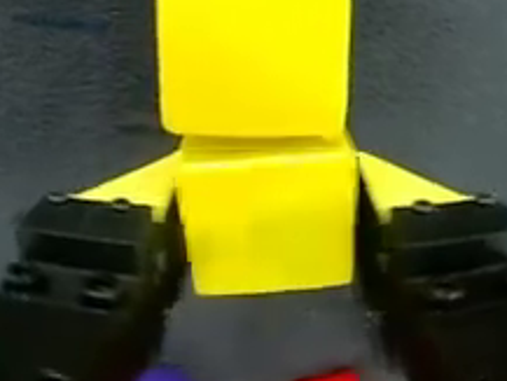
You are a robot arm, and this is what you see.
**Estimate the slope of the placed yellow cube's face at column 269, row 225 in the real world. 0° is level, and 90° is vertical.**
3 degrees

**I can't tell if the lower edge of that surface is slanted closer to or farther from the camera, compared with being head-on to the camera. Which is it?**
farther

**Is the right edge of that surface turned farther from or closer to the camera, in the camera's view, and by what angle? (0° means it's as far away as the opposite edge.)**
0 degrees

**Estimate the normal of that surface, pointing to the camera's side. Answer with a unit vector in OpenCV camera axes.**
(-0.03, 0.43, -0.90)

